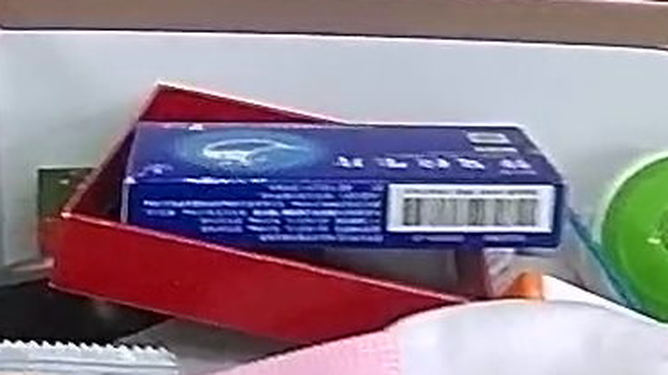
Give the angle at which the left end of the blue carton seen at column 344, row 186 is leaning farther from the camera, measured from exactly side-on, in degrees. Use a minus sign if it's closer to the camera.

-6

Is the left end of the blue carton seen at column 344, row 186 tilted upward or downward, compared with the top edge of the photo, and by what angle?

Up by 1 degree.

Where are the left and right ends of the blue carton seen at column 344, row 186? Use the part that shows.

column 124, row 181 and column 563, row 191

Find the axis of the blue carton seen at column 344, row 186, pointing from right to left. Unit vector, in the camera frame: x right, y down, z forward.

(-1.00, -0.02, -0.09)

